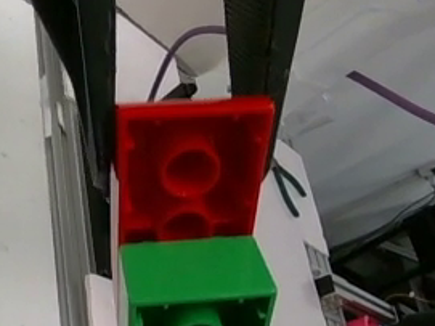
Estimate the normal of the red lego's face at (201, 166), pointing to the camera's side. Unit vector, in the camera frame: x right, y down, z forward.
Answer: [0.23, 0.46, -0.86]
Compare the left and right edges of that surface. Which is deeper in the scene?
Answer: Right
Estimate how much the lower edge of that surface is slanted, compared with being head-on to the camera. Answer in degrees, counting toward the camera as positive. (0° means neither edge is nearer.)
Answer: -28
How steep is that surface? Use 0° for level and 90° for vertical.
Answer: 71°
